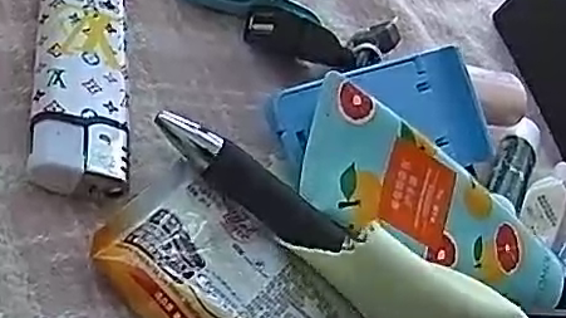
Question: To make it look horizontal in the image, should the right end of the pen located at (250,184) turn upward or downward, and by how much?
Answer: turn it upward by 37 degrees

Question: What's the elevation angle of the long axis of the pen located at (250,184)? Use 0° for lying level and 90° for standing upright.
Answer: 5 degrees

